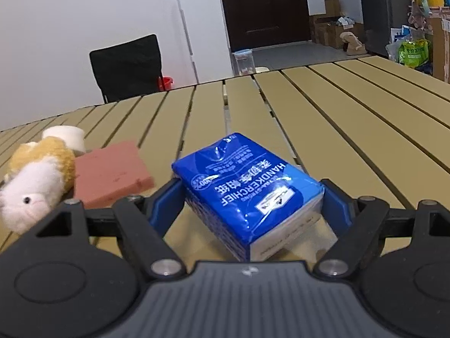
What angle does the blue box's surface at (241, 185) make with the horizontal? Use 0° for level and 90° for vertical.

12 degrees

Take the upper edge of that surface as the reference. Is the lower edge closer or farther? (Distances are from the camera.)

closer

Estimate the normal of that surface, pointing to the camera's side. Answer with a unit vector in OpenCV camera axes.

x=-0.12, y=-0.72, z=-0.68

